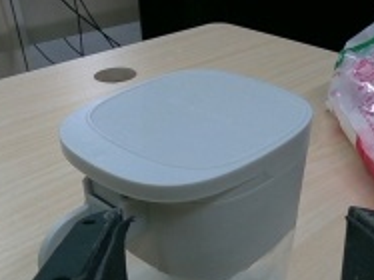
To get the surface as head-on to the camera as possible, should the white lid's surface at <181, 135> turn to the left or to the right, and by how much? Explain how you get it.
Normal (right, down, forward): x=-0.05, y=-0.86, z=-0.51
Result: Turn it to the right by 6°.
